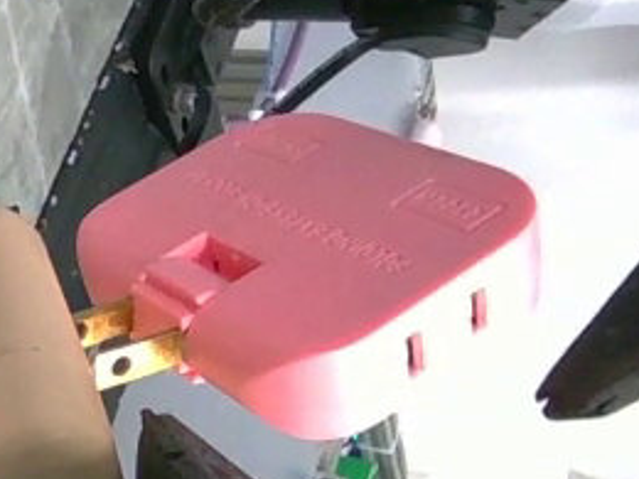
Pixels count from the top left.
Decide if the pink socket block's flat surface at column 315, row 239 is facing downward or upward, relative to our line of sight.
up
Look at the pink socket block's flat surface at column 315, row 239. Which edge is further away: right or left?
left
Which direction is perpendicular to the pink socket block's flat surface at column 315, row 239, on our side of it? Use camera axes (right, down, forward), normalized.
(-0.13, -0.81, -0.57)
